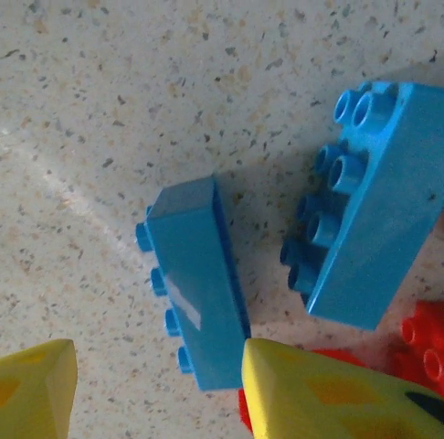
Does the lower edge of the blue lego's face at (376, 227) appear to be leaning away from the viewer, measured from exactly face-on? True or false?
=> true
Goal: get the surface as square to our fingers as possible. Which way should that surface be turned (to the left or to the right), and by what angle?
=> turn it 10 deg to the right
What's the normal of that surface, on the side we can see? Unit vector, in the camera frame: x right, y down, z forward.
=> [0.00, 0.36, -0.93]
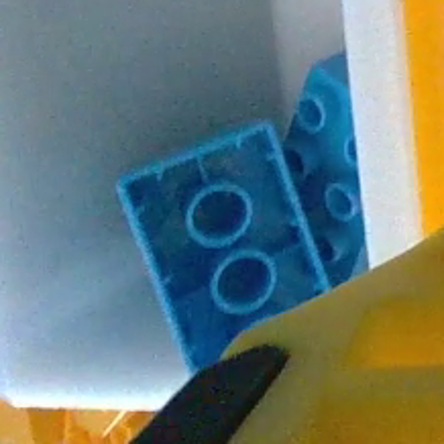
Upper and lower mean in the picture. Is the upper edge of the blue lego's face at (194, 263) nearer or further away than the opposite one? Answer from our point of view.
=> nearer
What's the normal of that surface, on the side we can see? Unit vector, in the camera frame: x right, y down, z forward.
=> [0.10, 0.21, -0.97]
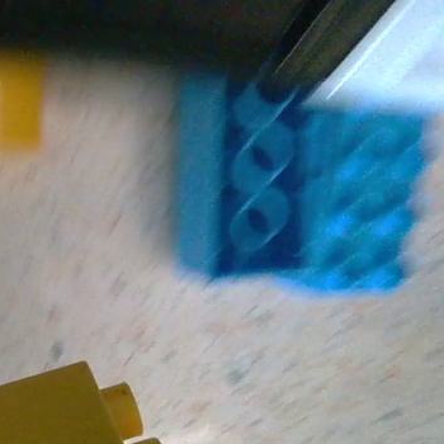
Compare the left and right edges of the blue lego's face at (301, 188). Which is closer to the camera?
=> the left edge
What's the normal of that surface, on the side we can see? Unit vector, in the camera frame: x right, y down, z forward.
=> [0.52, 0.09, -0.85]
